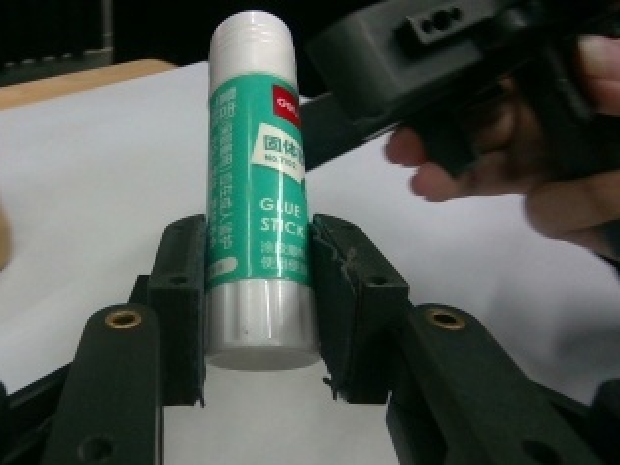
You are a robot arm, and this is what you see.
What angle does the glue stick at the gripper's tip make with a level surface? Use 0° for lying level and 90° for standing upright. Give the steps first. Ends: lower column 259, row 369; upper column 253, row 10
Axis, upper to lower (right, down, forward): (0.06, 0.92, -0.39)
Up: (0.26, -0.79, -0.55)
Result: 30 deg
